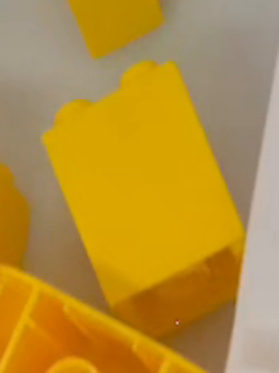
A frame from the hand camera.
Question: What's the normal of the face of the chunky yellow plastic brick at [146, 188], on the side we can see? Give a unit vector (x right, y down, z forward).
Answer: x=-0.22, y=-0.38, z=-0.90

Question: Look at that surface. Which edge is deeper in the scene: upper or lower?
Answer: upper

